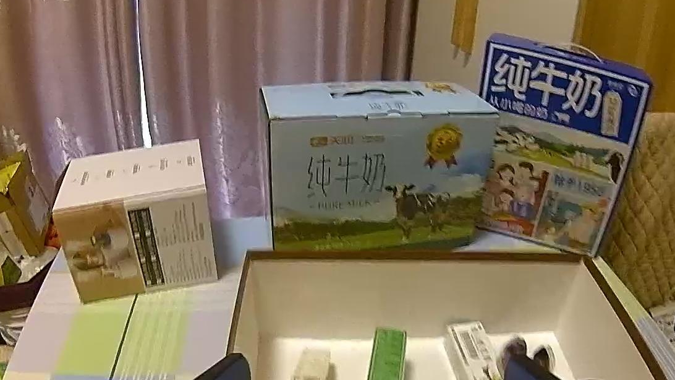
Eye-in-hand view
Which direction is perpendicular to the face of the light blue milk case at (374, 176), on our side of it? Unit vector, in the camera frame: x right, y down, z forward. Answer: (0.24, 0.47, -0.85)
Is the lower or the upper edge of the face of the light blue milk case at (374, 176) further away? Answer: lower
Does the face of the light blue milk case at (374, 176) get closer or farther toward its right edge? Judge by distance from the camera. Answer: farther
